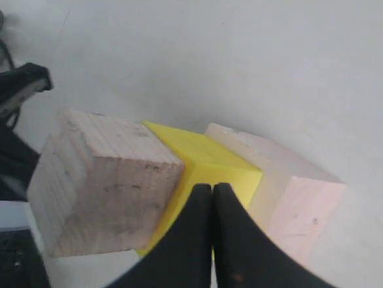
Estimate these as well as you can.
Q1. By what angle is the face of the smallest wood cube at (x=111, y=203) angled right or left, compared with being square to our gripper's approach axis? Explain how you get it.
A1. Normal (right, down, forward): [0.54, 0.47, -0.69]
Fingers: [0.04, -0.42, 0.91]
Result: 35 degrees right

